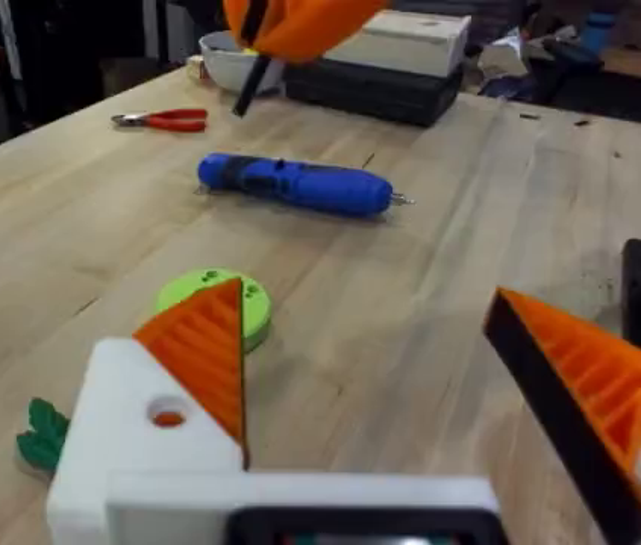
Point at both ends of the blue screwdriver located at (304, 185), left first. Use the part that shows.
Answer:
(199, 167) and (414, 203)
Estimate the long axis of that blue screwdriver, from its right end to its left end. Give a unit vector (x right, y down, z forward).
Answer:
x=-0.96, y=-0.21, z=0.17
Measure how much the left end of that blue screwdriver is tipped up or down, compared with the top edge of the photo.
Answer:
10 degrees up
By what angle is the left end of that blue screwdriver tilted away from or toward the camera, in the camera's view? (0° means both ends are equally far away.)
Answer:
14 degrees away
